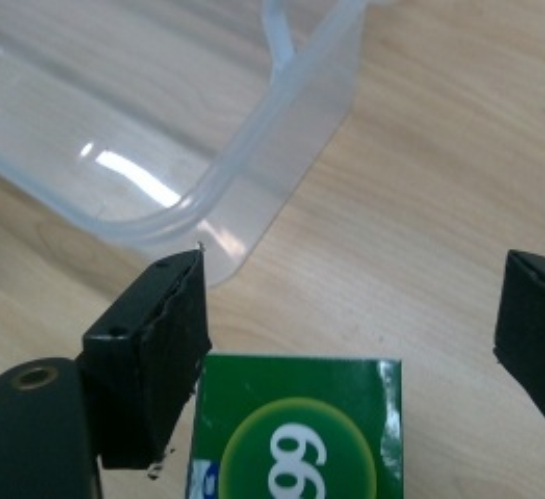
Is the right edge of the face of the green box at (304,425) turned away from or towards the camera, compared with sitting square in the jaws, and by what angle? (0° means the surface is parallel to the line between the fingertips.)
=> Towards the camera by 2 degrees
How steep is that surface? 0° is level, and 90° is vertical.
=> 3 degrees
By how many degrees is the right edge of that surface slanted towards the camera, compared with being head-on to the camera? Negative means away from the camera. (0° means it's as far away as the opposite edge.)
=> 3
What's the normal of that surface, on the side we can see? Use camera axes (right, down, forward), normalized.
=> x=-0.11, y=-0.28, z=-0.95
